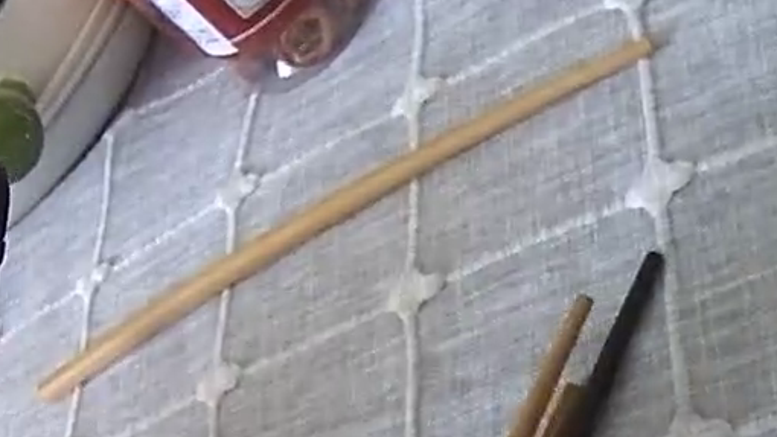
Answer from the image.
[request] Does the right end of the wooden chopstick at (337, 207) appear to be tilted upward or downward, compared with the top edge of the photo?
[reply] upward
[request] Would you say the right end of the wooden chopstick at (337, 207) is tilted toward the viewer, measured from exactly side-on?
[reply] yes
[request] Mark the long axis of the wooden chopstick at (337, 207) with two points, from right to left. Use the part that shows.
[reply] (652, 43) and (39, 395)
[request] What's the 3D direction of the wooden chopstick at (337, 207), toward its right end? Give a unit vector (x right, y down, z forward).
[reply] (0.81, -0.42, -0.40)
